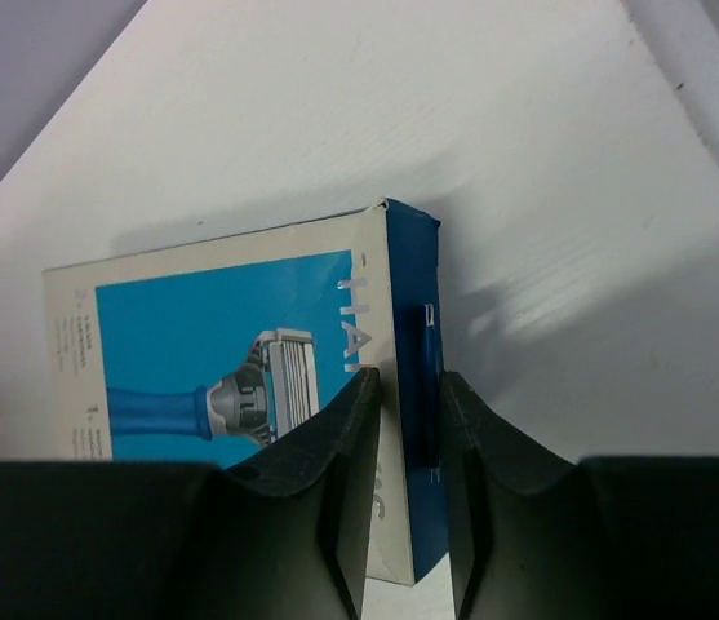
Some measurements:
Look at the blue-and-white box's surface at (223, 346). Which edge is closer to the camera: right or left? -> Right.
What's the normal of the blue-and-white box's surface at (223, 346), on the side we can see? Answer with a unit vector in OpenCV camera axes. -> x=-0.54, y=0.03, z=-0.84
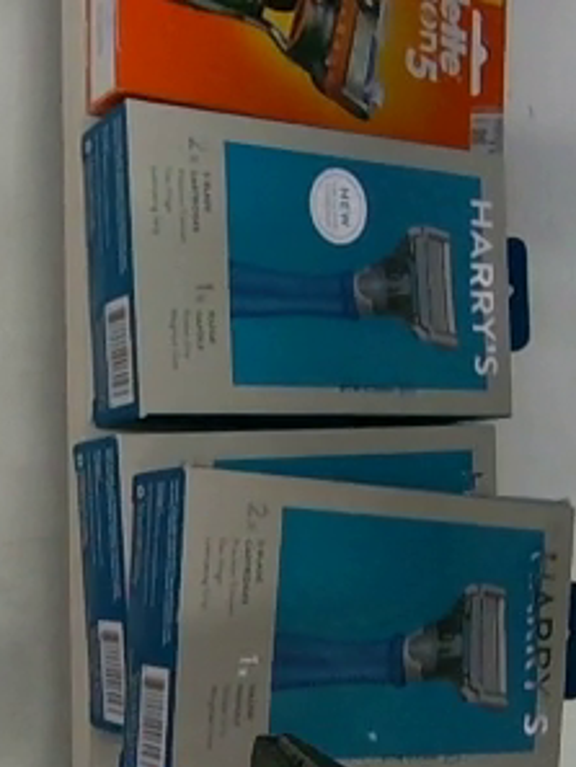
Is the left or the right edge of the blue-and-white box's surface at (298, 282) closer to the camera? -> Left.
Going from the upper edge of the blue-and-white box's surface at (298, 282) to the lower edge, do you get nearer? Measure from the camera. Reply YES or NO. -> YES
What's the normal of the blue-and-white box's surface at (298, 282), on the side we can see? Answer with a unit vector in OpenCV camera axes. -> x=0.63, y=-0.15, z=-0.77
